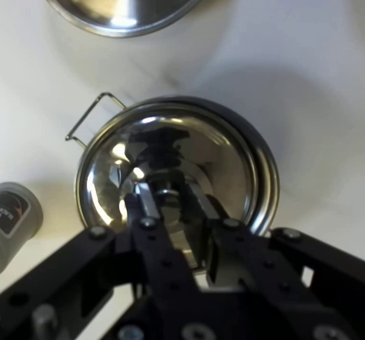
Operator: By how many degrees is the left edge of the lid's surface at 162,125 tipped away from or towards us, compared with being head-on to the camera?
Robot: 3 degrees away from us
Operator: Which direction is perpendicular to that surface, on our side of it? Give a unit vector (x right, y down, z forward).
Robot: [0.00, 0.21, -0.98]
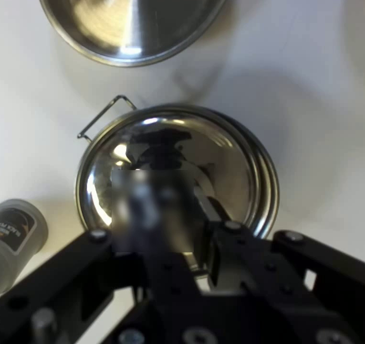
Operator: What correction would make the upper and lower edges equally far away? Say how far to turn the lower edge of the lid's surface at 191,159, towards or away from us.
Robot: Turn it 11 degrees towards us
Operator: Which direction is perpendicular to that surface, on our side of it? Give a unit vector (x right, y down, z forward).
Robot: [0.11, 0.22, -0.97]
